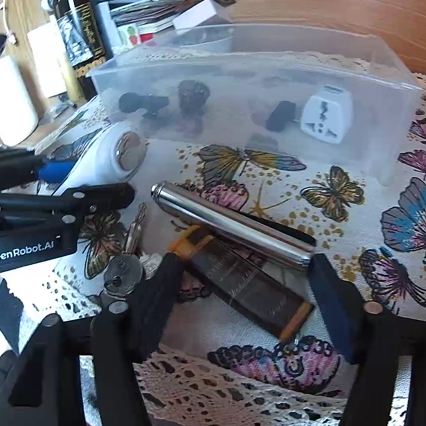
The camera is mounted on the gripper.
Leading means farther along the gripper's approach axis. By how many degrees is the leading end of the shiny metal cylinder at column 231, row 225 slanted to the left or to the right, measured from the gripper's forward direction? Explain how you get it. Ends: left column 151, row 188; right column 311, row 259
Axis, right to left (right, down, forward): x=-0.79, y=-0.35, z=0.50
Fingers: x=0.12, y=-0.31, z=0.94
Result: to the left by 60 degrees
